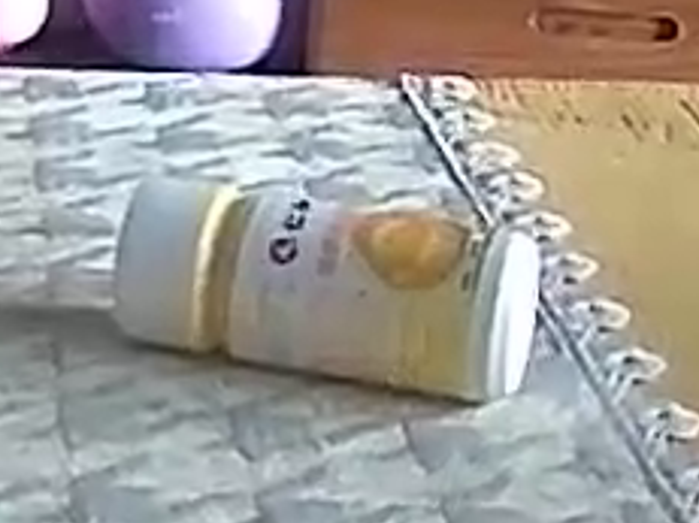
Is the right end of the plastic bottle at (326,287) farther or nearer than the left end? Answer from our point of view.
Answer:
nearer
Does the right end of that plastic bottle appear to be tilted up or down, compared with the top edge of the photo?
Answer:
down
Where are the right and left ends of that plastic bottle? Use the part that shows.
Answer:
(538,320) and (115,254)
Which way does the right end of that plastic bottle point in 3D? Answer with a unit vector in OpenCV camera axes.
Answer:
(0.96, 0.15, -0.22)
